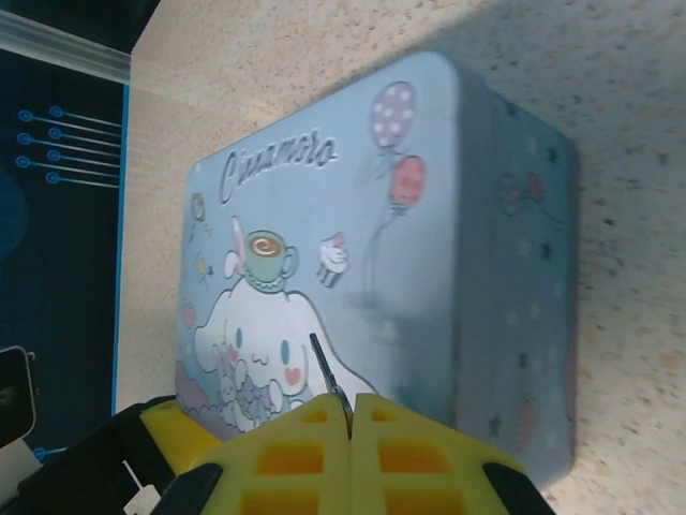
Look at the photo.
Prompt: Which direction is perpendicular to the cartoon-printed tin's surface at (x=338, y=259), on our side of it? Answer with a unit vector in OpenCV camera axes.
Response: x=-0.75, y=-0.04, z=-0.66

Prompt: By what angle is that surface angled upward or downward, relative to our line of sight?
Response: Up by 3 degrees

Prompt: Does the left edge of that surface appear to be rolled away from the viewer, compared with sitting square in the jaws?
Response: Yes

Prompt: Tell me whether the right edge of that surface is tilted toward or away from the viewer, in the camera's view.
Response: Toward

